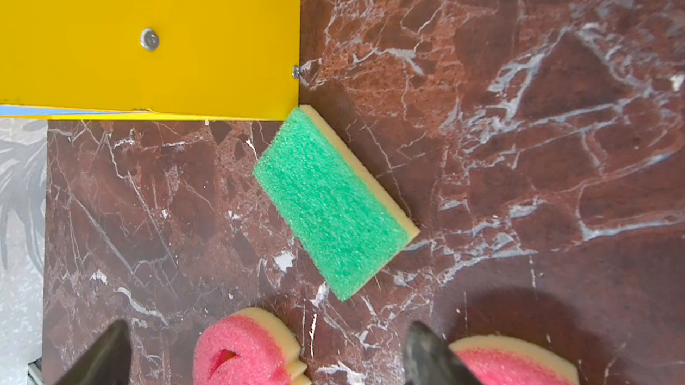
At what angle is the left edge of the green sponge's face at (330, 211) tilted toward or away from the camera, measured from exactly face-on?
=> 32 deg away
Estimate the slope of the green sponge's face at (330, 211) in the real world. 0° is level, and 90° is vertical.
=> 1 deg
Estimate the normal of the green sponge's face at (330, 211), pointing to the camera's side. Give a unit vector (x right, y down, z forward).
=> (-0.49, 0.12, -0.86)
